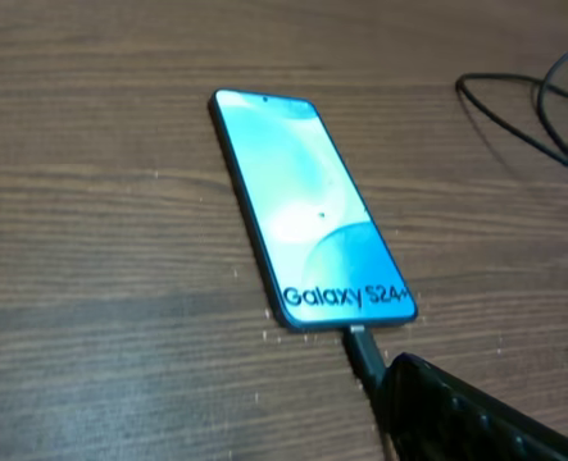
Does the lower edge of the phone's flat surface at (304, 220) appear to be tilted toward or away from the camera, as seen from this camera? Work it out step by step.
Normal (right, down, forward): (0.45, -0.56, -0.69)
Result: Toward the camera
